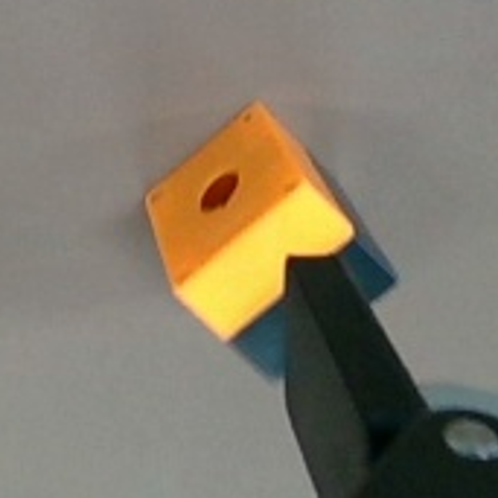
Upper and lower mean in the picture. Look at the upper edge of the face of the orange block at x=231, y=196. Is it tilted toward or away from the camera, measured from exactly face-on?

Away from the camera.

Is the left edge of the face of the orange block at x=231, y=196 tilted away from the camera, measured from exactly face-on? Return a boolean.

True

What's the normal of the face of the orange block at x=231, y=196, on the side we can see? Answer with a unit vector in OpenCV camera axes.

(-0.60, -0.57, -0.56)

